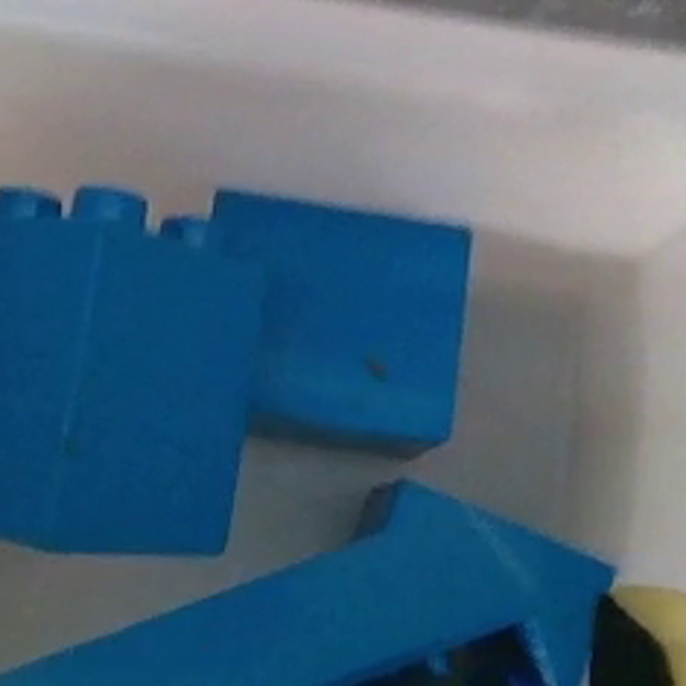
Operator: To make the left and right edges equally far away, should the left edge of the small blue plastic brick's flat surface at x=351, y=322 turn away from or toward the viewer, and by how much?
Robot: Turn it away from the viewer by 6°.
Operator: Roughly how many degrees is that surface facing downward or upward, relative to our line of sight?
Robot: Up by 11°.
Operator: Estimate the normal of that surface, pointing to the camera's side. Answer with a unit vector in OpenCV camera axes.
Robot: [0.09, -0.18, -0.98]
